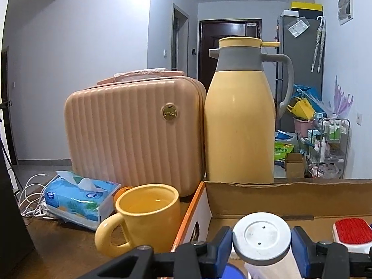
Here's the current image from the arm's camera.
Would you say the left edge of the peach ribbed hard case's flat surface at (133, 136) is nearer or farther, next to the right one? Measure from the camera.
farther
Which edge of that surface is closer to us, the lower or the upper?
upper
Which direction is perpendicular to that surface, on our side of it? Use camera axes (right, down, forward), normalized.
[-0.23, 0.24, -0.94]
